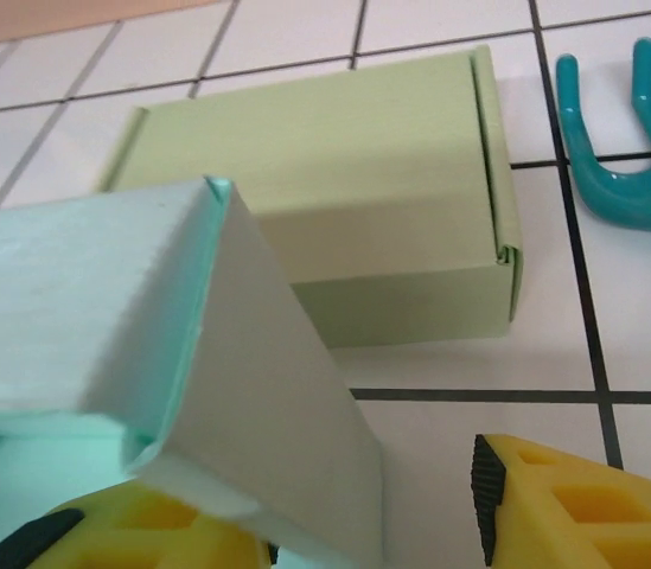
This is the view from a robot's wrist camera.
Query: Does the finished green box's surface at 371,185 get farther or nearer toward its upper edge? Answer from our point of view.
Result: farther
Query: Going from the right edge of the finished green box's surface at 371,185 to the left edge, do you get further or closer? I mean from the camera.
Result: further
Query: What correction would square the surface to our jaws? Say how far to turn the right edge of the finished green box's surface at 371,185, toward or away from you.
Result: turn it away from me by 11 deg
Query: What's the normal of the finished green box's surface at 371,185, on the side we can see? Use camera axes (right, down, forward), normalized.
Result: [-0.28, -0.54, -0.79]
